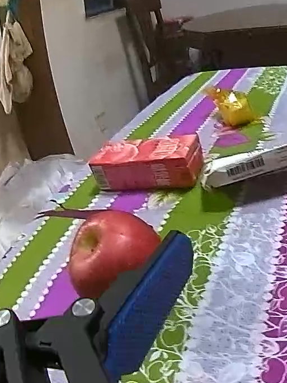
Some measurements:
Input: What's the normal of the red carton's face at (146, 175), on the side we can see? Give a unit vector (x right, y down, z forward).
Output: x=-0.39, y=0.52, z=-0.76
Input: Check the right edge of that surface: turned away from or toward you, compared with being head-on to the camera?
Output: toward
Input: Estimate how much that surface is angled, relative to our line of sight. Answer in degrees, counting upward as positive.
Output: -32
